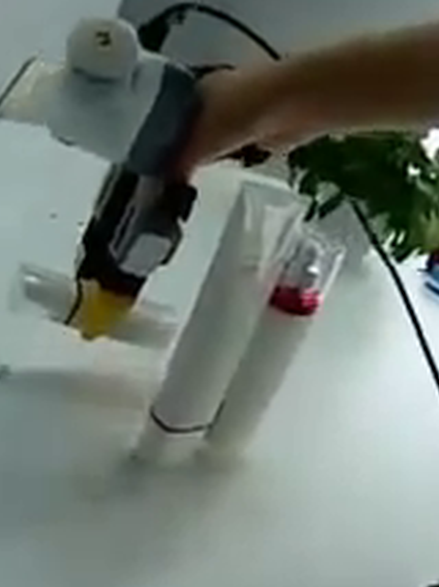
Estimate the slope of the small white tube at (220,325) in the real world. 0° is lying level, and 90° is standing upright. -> 88°.
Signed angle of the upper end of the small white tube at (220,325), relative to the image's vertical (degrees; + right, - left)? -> 24
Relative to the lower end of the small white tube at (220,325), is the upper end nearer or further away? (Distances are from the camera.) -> Nearer.
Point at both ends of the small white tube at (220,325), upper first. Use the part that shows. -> (280,184) and (156,465)
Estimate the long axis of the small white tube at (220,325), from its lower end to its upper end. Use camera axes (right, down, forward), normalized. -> [0.38, -0.87, -0.31]
